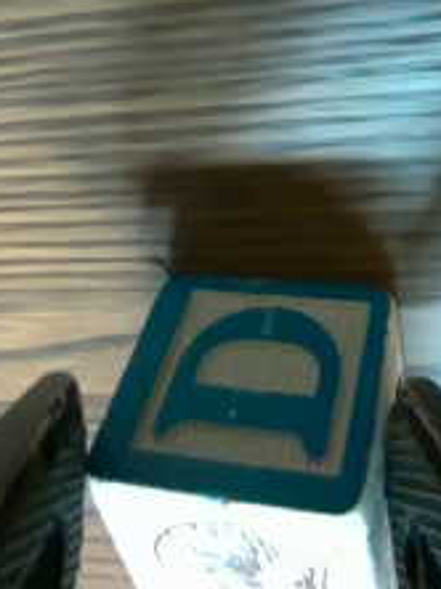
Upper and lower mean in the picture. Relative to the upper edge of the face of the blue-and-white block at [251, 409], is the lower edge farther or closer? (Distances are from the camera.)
closer
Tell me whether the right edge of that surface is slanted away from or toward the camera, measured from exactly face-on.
toward the camera
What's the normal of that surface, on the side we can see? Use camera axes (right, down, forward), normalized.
(-0.18, -0.63, -0.76)
